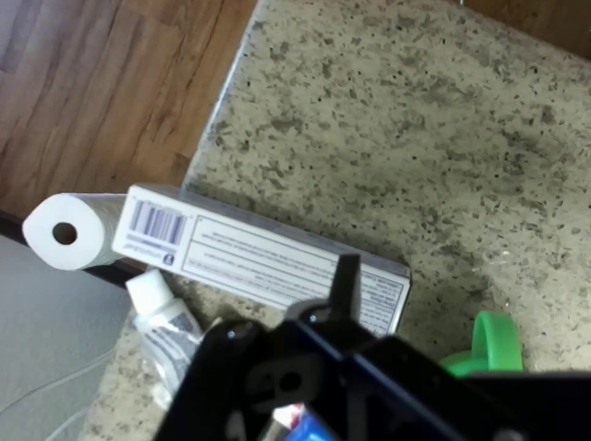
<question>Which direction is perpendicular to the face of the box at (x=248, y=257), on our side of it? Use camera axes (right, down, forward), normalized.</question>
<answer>x=-0.20, y=0.06, z=-0.98</answer>
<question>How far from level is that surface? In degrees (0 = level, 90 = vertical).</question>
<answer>2 degrees</answer>
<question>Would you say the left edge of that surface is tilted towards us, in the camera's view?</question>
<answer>no</answer>
